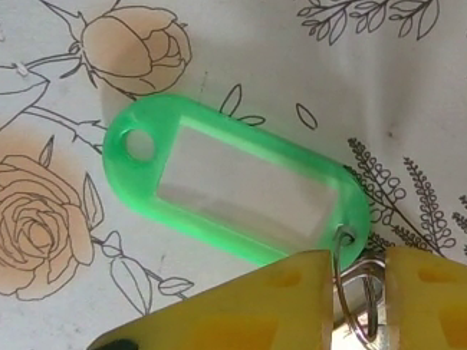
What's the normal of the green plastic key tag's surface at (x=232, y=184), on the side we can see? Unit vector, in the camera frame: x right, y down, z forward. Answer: [-0.21, 0.28, -0.94]
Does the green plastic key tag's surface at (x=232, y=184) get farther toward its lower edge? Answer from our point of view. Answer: Yes.
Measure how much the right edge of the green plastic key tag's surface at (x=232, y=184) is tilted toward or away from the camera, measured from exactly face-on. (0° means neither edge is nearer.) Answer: Toward by 13 degrees.
